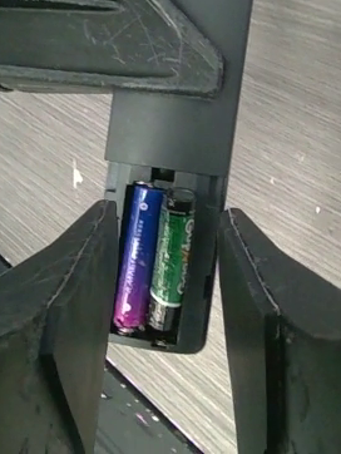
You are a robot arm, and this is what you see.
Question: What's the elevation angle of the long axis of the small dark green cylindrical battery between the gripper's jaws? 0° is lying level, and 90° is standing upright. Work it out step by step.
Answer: Ends: lower (161, 331); upper (182, 188)
Axis, upper to lower (right, down, forward): (-0.15, 0.99, 0.08)
Up: (-0.56, -0.01, -0.83)
Result: 0 deg

